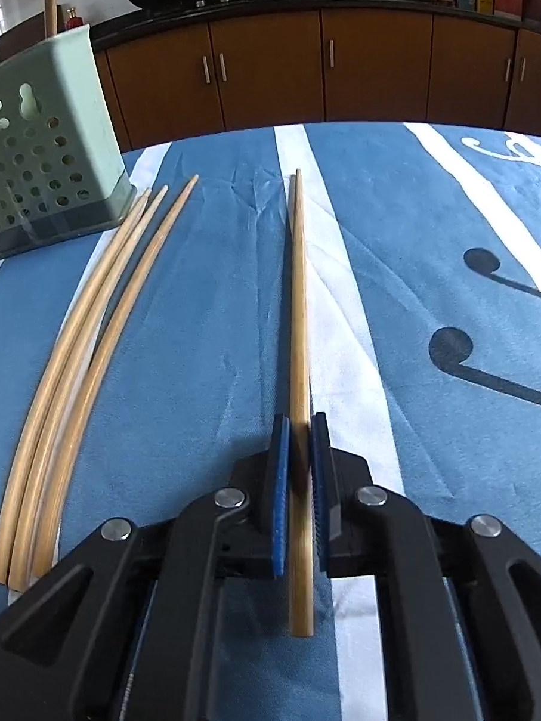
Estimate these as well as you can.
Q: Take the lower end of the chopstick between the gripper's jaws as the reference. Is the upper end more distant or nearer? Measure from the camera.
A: more distant
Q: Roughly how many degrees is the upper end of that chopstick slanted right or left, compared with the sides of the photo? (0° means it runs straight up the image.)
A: left by 1 deg
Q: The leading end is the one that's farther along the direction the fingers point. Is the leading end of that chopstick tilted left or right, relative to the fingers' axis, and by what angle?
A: left by 1 deg
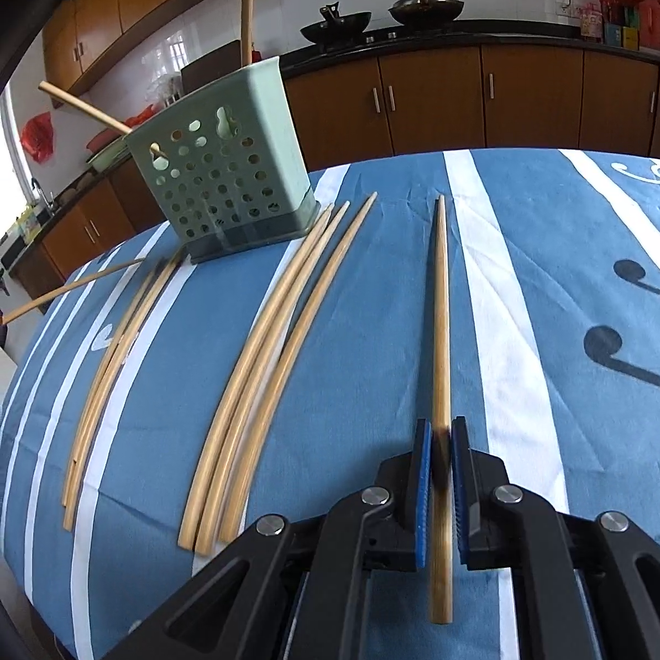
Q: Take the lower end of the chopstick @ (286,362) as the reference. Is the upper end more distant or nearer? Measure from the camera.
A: more distant
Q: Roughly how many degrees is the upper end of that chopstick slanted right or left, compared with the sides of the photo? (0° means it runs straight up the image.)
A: right by 23 deg
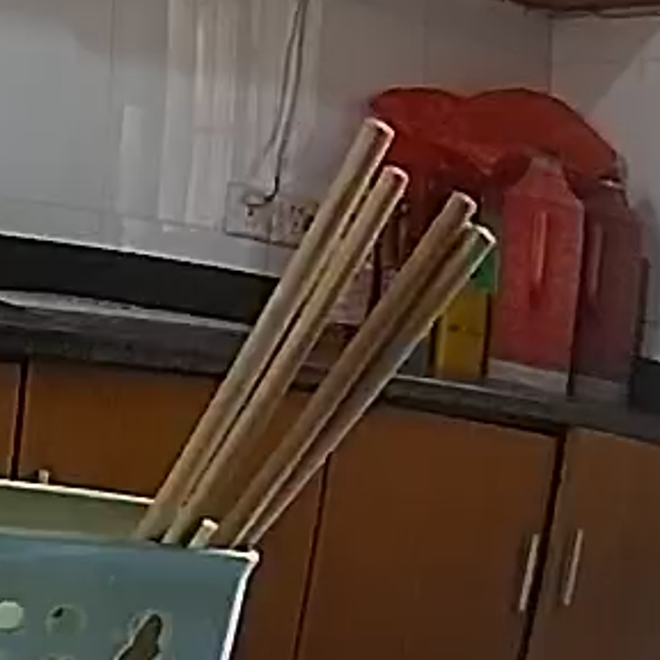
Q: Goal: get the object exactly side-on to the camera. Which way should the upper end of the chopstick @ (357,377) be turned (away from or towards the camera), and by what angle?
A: turn it away from the camera by 5 deg
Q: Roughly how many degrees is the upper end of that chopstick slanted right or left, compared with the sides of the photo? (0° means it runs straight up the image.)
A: right by 38 deg
